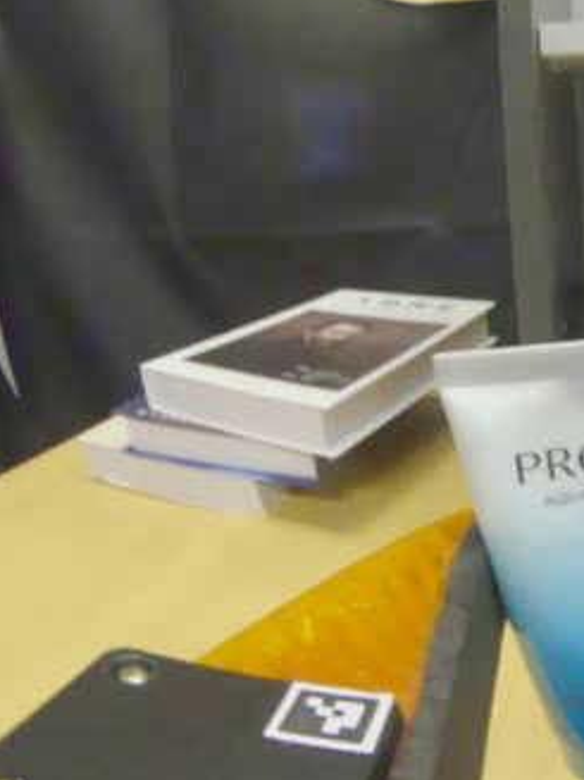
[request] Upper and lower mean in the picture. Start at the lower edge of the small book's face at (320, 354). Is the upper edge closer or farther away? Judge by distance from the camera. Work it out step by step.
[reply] Normal (right, down, forward): (-0.11, -0.92, -0.38)
Result: Farther away
